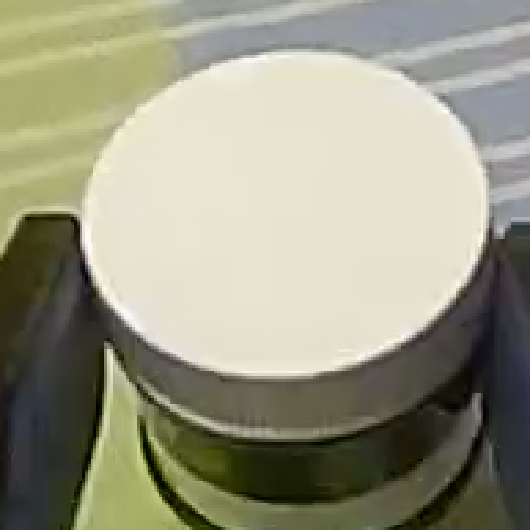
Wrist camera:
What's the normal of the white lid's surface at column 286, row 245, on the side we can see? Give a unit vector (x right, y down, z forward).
[-0.08, -0.56, -0.82]
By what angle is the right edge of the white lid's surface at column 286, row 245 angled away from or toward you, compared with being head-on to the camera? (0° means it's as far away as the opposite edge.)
toward by 5 degrees
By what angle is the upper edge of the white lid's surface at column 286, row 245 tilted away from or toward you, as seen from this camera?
away by 35 degrees
